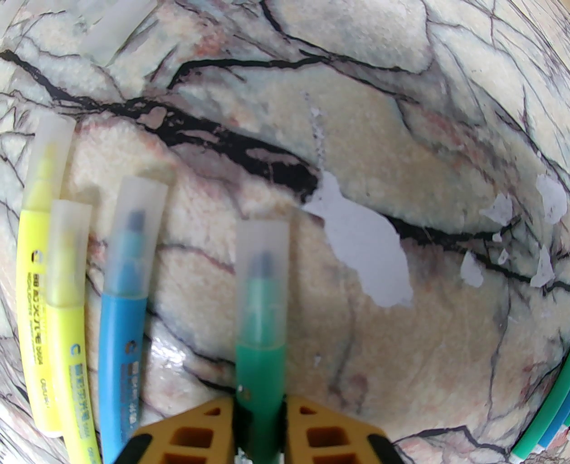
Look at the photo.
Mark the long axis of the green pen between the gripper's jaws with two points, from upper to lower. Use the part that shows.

(262, 220) and (260, 463)

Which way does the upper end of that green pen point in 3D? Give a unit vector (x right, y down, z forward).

[0.00, -0.99, 0.11]

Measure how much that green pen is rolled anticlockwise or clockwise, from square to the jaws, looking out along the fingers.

Clockwise by 1°.

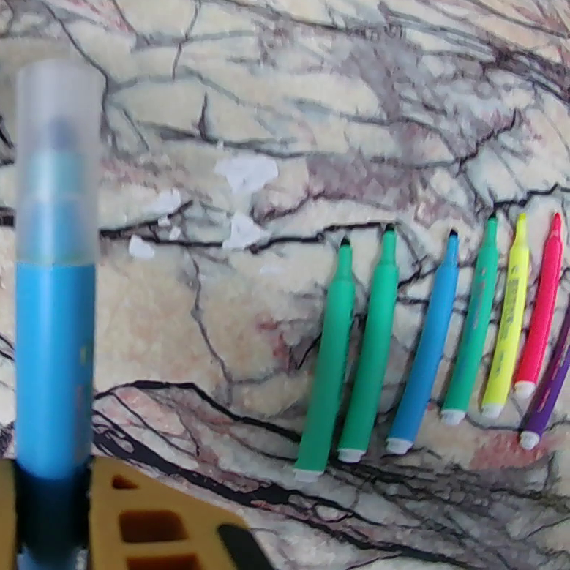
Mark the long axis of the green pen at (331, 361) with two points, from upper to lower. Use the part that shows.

(344, 238) and (305, 481)

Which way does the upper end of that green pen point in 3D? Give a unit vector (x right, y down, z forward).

[0.11, -0.94, 0.33]

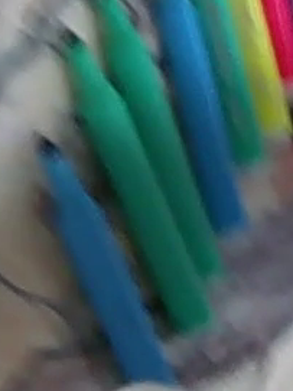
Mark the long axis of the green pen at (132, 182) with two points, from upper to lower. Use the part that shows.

(70, 34) and (195, 329)

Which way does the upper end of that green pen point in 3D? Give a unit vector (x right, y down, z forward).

[-0.38, -0.89, -0.26]

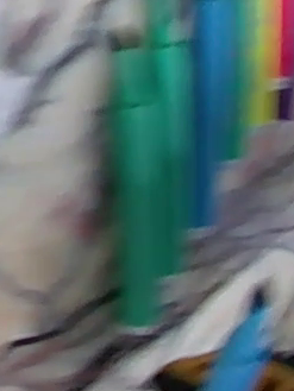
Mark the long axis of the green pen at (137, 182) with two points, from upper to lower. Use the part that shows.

(124, 33) and (139, 331)

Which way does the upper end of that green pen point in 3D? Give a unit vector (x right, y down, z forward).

[-0.07, -0.88, -0.47]

